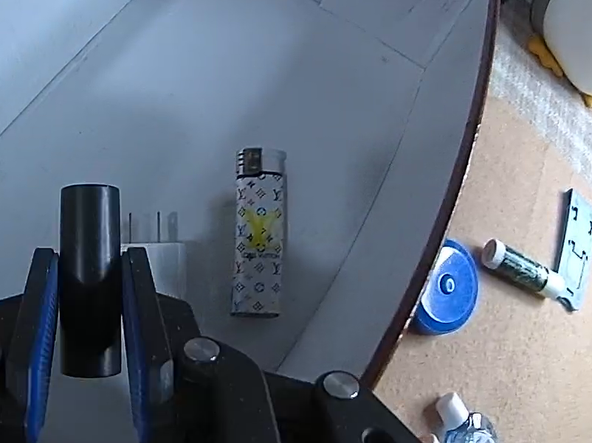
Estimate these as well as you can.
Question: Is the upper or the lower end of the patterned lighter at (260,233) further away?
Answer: The upper end

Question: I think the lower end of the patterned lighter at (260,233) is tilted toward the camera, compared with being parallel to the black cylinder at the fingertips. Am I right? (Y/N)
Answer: Y

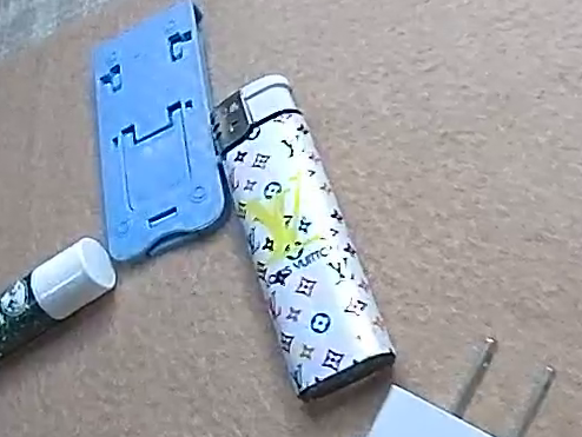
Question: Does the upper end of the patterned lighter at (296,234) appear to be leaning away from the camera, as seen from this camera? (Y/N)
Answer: Y

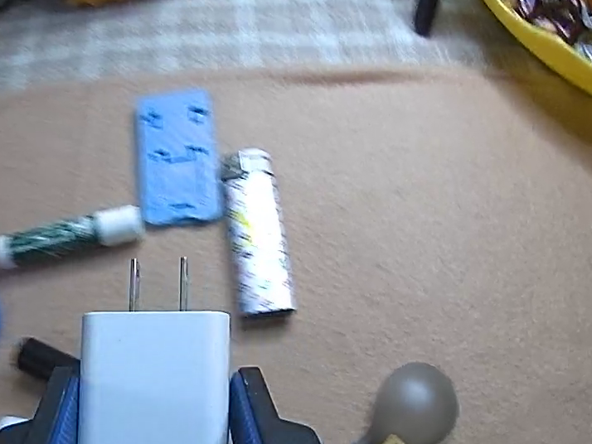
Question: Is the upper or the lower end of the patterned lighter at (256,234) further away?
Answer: The upper end

